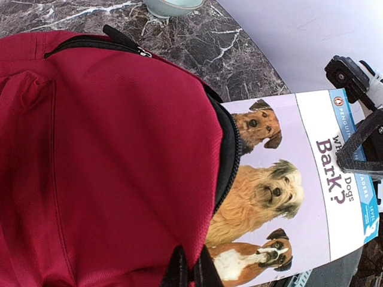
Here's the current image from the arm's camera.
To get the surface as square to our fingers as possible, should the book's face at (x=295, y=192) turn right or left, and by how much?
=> Turn it right by 8 degrees
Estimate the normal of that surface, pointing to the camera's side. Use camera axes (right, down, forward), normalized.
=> (-0.10, -0.26, -0.96)
